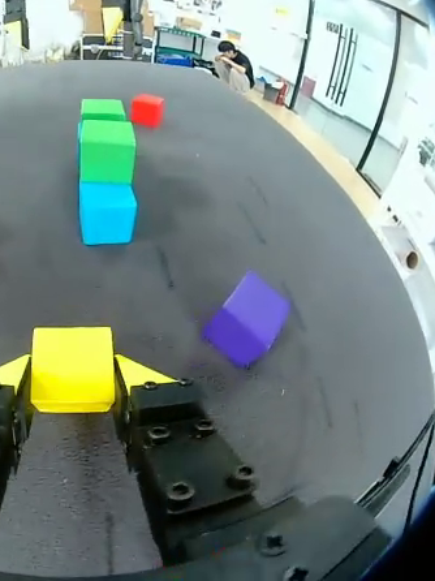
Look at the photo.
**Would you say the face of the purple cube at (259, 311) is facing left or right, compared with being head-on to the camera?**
Right.

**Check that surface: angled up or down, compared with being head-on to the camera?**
Up.

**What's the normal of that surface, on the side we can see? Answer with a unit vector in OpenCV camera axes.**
[0.37, -0.52, -0.77]

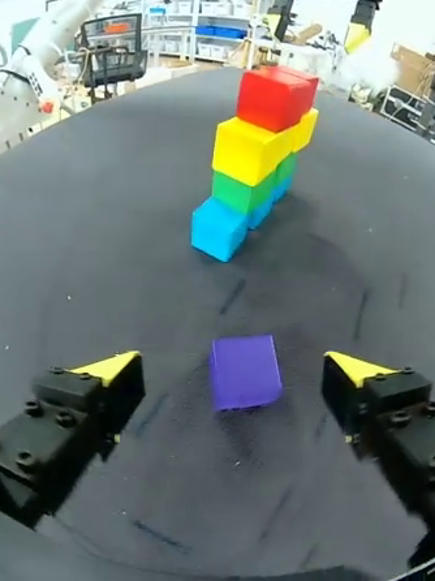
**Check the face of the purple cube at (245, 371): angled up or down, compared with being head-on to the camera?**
Up.

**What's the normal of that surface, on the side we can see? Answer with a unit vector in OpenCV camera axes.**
[0.06, -0.53, -0.84]

